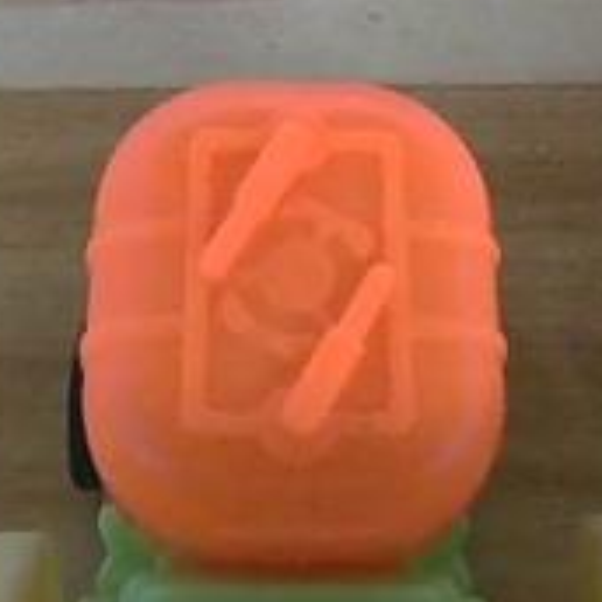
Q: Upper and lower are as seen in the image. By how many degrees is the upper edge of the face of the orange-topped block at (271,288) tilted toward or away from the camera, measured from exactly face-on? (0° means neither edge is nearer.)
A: away by 18 degrees
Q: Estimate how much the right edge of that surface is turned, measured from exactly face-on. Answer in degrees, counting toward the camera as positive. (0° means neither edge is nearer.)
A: 3
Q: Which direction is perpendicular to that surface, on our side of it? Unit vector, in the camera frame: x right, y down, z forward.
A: (-0.03, -0.30, -0.95)
